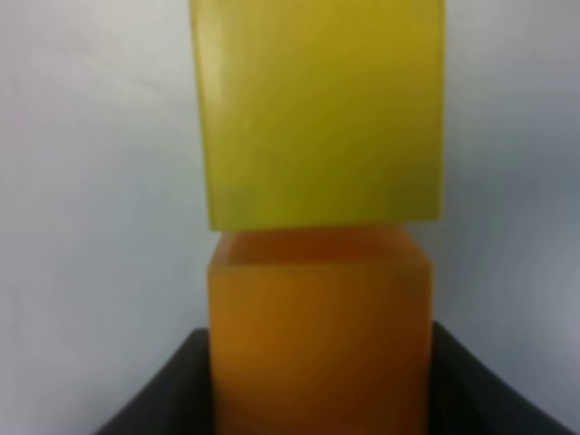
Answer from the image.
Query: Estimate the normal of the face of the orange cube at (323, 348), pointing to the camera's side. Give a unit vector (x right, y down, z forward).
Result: x=0.04, y=0.21, z=-0.98
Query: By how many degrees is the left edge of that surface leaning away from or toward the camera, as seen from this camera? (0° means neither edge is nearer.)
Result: 6 deg toward.
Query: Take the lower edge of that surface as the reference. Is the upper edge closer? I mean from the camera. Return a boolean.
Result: True
